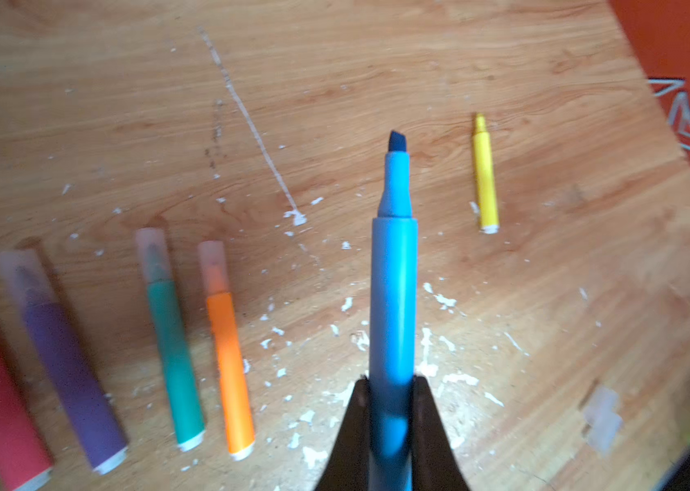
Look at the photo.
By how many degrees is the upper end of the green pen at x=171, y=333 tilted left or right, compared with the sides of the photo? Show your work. Ends: upper x=148, y=227; lower x=195, y=446
Result: left by 12 degrees
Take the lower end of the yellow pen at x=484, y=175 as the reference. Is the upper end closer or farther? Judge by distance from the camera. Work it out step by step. Ends: upper x=478, y=113; lower x=490, y=234
Axis, lower to upper (right, down, forward): (0.01, -0.98, 0.20)
Result: farther
